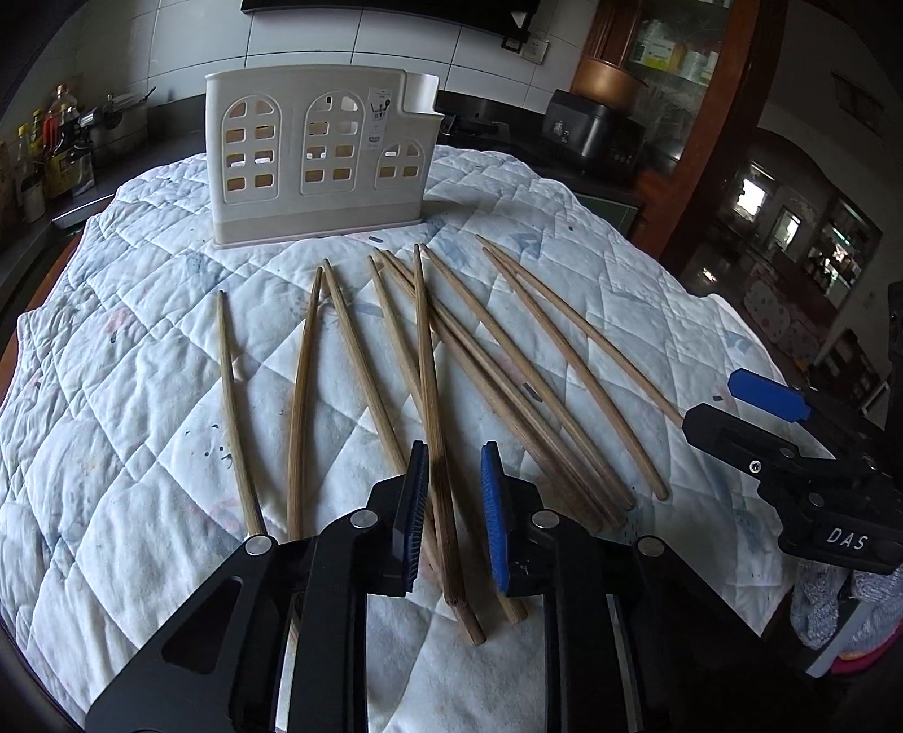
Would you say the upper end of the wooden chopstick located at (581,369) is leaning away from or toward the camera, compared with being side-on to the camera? Away.
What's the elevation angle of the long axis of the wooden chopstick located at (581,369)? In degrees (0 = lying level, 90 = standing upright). 1°.
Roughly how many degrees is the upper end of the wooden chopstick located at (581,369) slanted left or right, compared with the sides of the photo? Left by 36°.
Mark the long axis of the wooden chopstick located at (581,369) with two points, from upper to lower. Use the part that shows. (483,247) and (667,498)
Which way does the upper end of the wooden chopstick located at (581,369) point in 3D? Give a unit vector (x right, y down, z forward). (-0.36, -0.73, 0.58)
